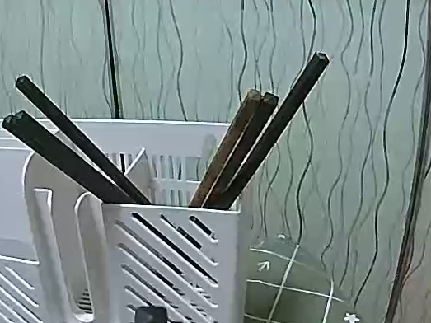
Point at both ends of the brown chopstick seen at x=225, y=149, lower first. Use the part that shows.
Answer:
x=193, y=208 and x=257, y=89
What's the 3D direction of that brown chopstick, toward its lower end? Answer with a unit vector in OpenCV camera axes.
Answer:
[-0.30, 0.56, 0.77]
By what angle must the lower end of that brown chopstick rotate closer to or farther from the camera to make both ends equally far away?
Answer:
turn it closer to the camera by 50°
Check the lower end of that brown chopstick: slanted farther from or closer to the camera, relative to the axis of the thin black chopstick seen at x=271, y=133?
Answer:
farther from the camera
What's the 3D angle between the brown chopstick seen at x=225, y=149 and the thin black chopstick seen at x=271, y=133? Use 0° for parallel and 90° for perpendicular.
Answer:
21°
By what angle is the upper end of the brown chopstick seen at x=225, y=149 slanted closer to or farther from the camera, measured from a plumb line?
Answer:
closer to the camera by 30°
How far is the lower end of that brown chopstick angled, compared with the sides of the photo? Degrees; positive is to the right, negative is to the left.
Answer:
-28
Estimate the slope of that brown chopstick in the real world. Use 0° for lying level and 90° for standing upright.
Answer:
56°
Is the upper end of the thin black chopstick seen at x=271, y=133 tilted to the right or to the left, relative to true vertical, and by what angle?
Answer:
to the right by 29°
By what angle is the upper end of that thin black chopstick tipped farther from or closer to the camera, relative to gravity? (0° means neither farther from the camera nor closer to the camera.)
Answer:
closer to the camera by 6°
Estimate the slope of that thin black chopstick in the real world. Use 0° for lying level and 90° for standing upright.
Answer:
61°
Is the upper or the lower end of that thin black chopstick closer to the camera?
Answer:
the upper end
